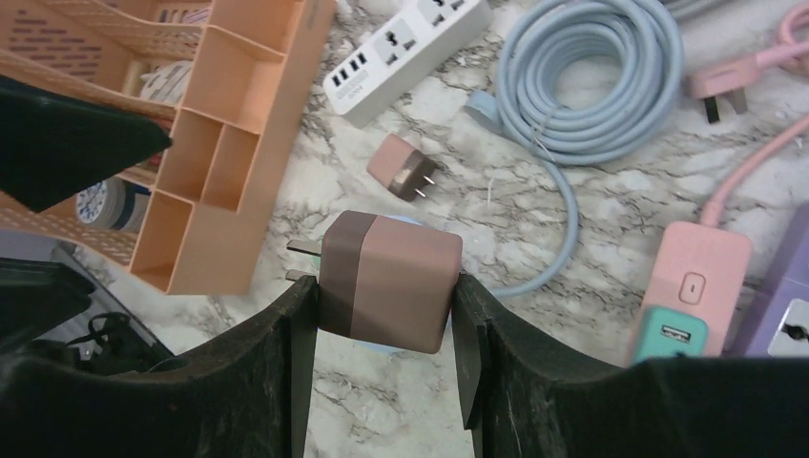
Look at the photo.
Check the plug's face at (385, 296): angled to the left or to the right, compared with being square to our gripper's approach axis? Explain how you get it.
Normal (right, down, forward): [-0.12, 0.32, -0.94]
Fingers: [-0.01, -0.76, 0.64]
Result: Left.
